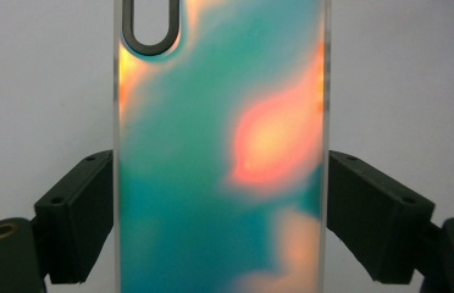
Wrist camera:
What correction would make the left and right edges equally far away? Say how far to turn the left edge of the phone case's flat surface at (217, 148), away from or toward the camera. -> Turn it away from the camera by 4°
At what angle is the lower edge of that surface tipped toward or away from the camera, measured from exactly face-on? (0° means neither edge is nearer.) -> Away by 3°
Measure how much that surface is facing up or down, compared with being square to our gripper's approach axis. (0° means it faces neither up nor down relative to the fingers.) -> Up by 15°
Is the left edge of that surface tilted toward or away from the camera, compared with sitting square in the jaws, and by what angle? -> 0°
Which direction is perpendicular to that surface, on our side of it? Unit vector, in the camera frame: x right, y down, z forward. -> [0.11, 0.04, -0.99]
